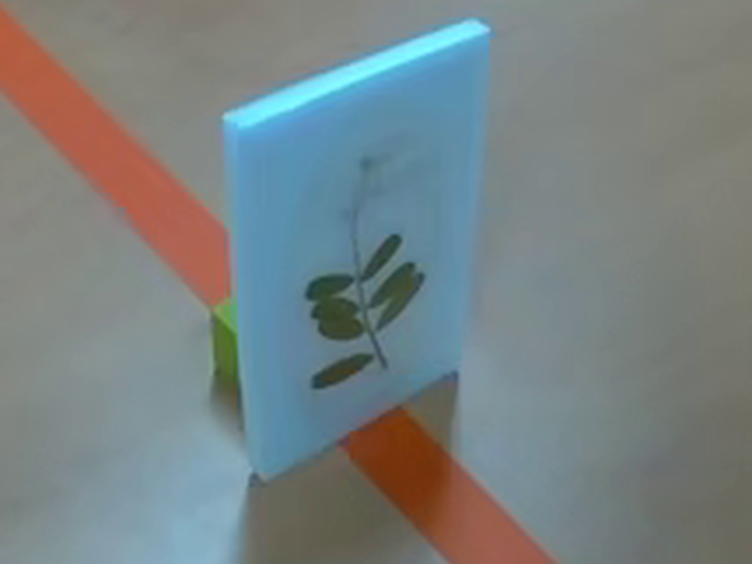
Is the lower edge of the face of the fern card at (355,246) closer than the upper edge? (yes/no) No
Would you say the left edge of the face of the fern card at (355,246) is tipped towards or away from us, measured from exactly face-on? Towards us
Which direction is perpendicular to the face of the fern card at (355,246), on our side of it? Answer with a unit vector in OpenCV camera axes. x=0.61, y=0.51, z=-0.61
